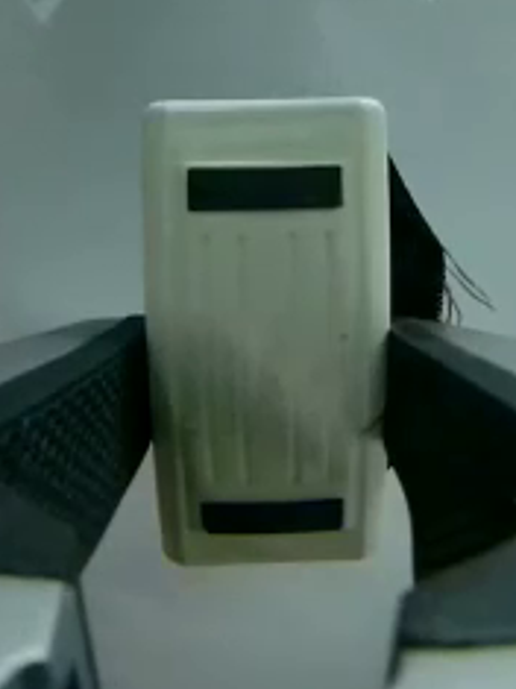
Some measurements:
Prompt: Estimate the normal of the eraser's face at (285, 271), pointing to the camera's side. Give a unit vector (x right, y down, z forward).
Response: [0.06, 0.33, -0.94]

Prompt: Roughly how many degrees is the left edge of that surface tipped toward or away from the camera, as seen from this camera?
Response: 7° toward the camera

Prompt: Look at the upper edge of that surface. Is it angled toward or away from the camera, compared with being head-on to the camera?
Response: Toward the camera

